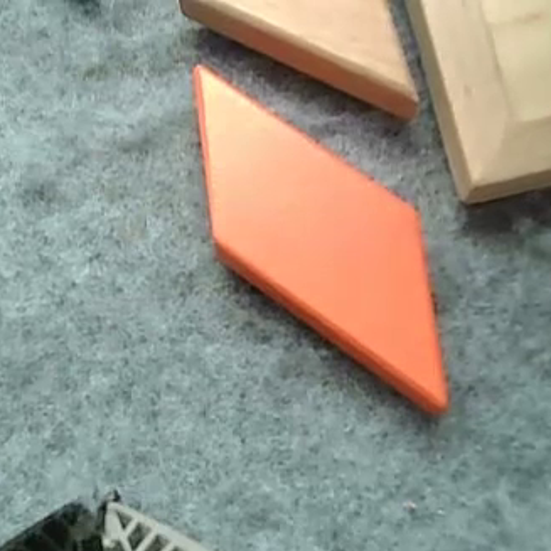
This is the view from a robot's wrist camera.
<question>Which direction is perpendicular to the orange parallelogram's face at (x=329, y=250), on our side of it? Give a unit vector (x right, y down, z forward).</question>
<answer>[0.03, -0.29, -0.96]</answer>
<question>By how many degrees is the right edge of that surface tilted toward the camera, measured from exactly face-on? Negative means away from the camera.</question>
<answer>-5</answer>
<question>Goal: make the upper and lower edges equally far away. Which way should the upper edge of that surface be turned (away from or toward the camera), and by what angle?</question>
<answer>turn it toward the camera by 19 degrees</answer>
